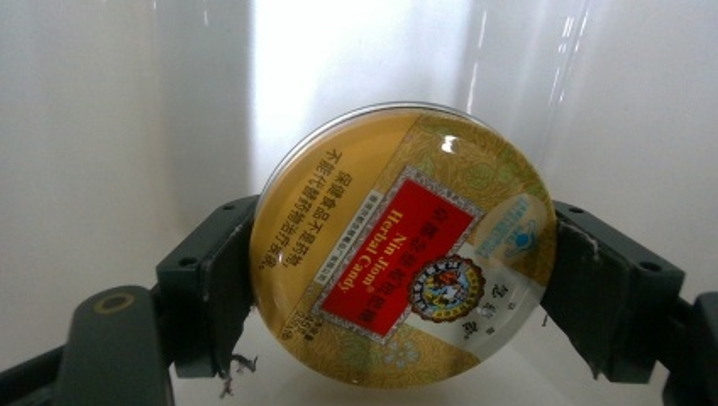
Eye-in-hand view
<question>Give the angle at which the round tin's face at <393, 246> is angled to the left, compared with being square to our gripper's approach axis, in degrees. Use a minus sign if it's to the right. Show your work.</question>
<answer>Normal (right, down, forward): [0.04, 0.30, -0.95]
Fingers: [-0.01, -0.31, 0.95]
Result: -2</answer>
